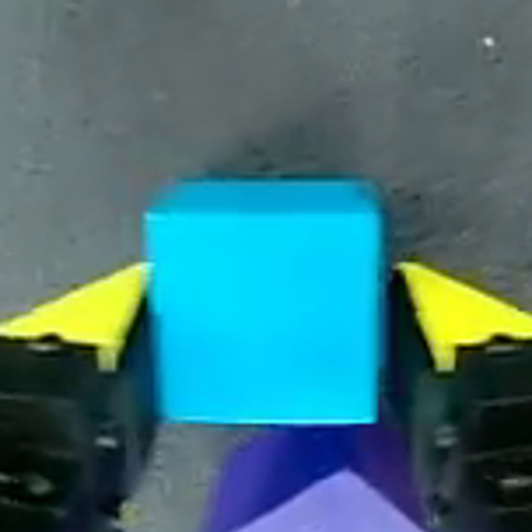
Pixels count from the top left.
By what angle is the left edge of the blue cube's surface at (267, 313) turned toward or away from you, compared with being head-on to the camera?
4° away

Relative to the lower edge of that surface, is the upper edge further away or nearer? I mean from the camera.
nearer

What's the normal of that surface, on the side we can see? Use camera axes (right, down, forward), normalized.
[-0.06, 0.26, -0.96]

